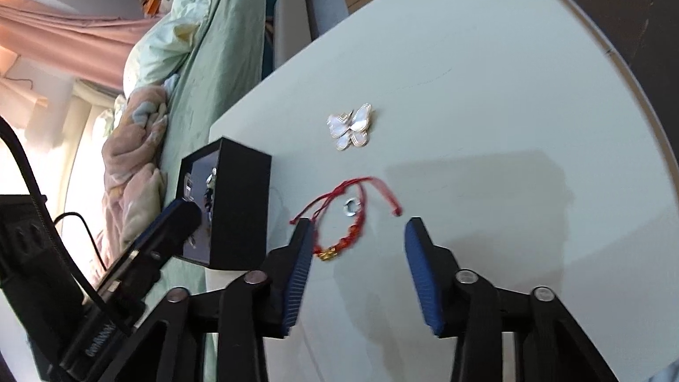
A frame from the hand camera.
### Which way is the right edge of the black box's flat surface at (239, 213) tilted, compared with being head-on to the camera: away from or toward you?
Away

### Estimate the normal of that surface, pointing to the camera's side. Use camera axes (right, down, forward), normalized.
[0.80, -0.13, -0.59]

